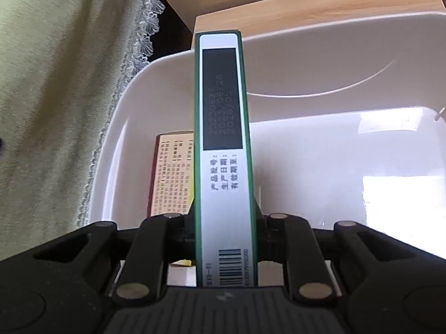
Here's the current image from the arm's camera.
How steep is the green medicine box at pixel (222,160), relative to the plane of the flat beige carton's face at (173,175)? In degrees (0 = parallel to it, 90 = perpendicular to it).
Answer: 1°.
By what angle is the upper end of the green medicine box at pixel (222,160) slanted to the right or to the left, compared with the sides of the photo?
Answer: To the left by 1°.
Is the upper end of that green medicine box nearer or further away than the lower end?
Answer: Further away.
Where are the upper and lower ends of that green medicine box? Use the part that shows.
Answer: (221,30) and (223,288)
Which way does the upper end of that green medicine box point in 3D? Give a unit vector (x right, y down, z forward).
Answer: x=-0.01, y=-0.97, z=0.25
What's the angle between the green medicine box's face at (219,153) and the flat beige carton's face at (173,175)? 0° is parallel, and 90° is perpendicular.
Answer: 25°.
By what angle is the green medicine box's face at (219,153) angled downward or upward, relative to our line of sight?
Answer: Upward by 17°.
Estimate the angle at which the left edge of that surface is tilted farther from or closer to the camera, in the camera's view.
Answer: Closer to the camera by 1°.
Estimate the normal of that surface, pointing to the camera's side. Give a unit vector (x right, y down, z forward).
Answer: x=0.03, y=-0.25, z=-0.97
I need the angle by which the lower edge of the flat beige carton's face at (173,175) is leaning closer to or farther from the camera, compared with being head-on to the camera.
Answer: Closer to the camera by 15°.
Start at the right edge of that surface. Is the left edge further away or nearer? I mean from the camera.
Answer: Further away.
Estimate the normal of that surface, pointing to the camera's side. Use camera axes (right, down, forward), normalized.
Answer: x=-0.40, y=-0.24, z=-0.89
